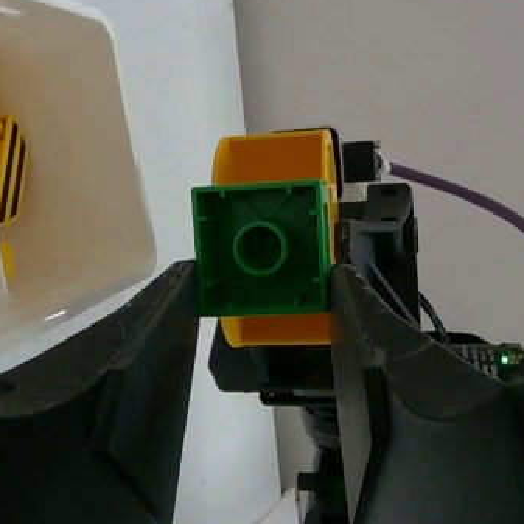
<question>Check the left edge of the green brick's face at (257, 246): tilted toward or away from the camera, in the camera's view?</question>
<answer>Away</answer>
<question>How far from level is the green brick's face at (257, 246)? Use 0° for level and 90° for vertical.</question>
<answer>82°</answer>
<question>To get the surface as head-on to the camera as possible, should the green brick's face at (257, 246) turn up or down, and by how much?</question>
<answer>Turn it 1° up</answer>
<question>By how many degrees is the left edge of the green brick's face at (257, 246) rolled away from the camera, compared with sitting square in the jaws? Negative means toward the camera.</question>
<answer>6</answer>
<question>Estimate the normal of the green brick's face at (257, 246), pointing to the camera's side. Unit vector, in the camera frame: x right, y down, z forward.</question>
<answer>(-0.17, 0.04, -0.98)</answer>
